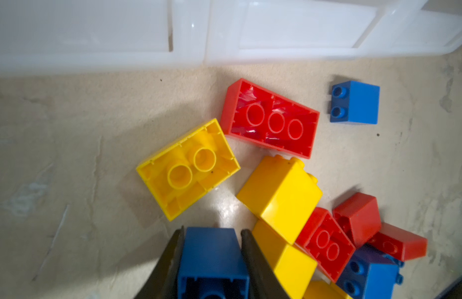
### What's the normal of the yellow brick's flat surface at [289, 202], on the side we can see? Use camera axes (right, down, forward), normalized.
[0.40, 0.05, -0.92]

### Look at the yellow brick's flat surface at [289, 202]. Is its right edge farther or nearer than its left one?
farther

